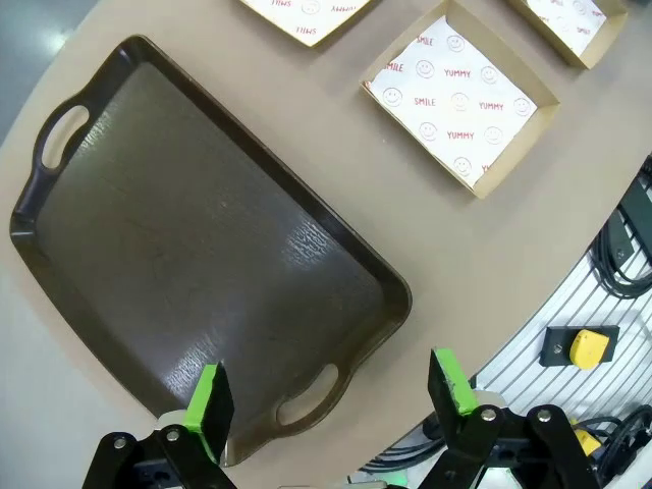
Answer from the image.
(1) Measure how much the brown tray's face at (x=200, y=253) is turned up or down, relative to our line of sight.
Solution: down by 8 degrees
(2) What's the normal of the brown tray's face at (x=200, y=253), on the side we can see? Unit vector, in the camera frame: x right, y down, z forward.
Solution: x=-0.06, y=0.11, z=-0.99
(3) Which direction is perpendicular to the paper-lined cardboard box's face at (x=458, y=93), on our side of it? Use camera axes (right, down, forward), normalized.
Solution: x=-0.02, y=0.09, z=-1.00
